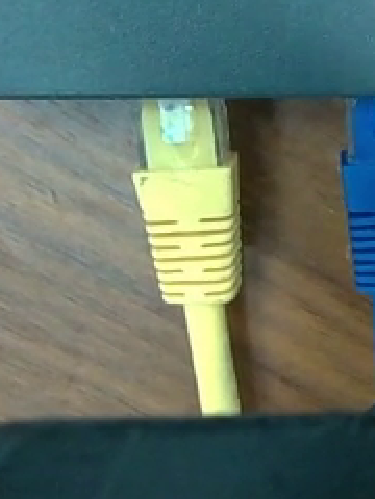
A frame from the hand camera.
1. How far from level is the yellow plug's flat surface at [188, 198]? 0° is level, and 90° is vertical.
5°.
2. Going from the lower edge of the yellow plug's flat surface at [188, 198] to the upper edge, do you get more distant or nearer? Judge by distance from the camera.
Nearer.
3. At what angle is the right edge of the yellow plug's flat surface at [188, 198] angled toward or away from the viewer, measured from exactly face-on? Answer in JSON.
{"direction": "toward", "degrees": 5}
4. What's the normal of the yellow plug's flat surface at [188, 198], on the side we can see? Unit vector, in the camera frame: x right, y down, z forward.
(-0.07, 0.42, -0.91)
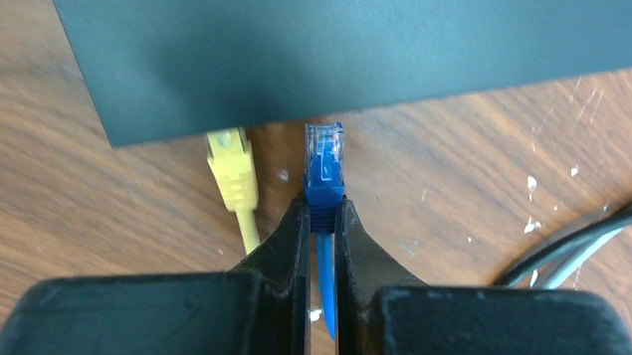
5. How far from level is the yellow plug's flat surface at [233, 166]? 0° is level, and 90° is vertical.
1°.
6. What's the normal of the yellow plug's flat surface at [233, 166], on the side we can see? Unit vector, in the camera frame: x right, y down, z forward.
(0.15, 0.52, -0.84)
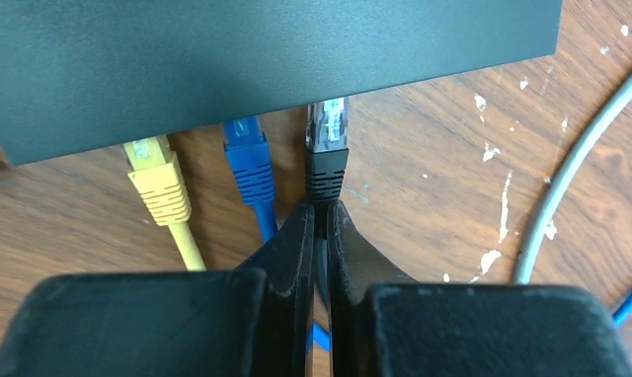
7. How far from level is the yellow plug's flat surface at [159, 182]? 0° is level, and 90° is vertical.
7°.
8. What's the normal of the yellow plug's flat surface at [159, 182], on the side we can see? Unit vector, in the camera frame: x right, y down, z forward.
(0.29, 0.55, -0.78)
